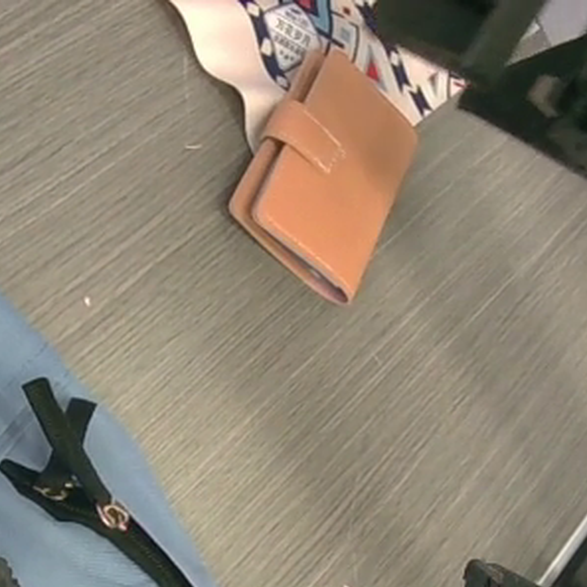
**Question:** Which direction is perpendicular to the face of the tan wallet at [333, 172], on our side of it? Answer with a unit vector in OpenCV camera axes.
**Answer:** (0.57, -0.21, -0.79)

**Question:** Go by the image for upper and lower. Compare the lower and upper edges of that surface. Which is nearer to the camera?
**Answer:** lower

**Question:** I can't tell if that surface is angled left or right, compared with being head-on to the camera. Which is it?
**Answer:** right

